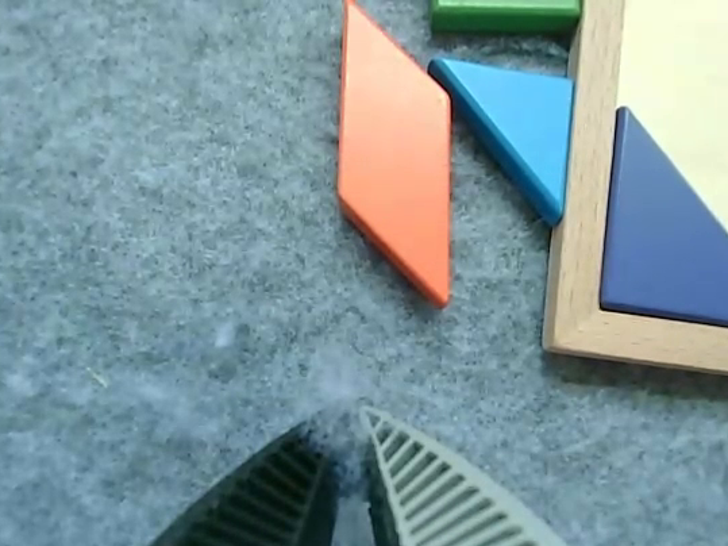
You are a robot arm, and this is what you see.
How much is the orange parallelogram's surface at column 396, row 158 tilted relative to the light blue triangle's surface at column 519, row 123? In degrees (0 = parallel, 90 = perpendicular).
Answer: 1°
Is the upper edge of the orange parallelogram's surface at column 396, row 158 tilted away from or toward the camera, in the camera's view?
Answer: Away from the camera
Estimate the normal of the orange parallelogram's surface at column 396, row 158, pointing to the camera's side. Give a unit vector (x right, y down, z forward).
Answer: [-0.01, -0.23, -0.97]
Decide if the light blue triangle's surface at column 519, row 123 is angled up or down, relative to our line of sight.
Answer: Up
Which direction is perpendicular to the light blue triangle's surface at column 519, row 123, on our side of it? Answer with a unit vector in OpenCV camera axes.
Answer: [0.01, -0.23, -0.97]
